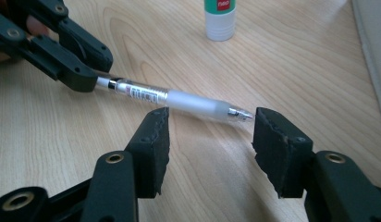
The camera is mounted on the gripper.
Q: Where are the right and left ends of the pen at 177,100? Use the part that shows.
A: 252,118 and 95,80
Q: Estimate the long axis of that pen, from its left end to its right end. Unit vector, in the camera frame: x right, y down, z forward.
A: x=0.95, y=0.24, z=-0.22
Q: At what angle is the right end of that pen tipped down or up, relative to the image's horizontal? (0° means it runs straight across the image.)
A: 14 degrees down.
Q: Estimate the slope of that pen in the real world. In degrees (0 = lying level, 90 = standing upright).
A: 4 degrees.
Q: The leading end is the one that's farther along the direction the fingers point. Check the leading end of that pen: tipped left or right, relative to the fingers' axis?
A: Left.
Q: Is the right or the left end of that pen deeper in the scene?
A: Left.
